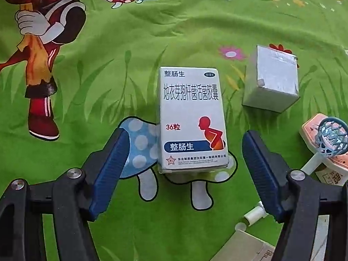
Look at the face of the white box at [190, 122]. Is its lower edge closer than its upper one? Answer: Yes.
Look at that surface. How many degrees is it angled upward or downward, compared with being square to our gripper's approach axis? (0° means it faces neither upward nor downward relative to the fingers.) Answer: 42° upward.
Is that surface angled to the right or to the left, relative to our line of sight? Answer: To the right.
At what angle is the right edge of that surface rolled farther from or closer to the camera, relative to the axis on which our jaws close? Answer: 9° farther from the camera.
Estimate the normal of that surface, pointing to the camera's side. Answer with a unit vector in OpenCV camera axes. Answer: (0.12, -0.21, -0.97)
